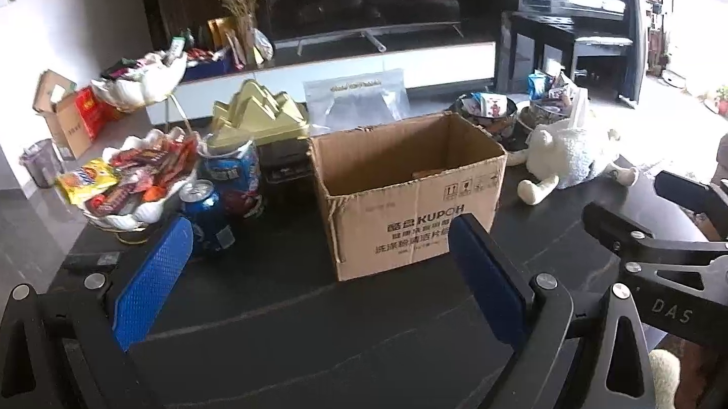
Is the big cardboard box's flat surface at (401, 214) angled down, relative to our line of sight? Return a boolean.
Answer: True
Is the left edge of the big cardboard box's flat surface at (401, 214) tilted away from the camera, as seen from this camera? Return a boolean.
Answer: False
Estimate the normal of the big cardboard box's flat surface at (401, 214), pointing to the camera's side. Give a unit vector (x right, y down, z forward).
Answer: [0.25, 0.63, -0.74]
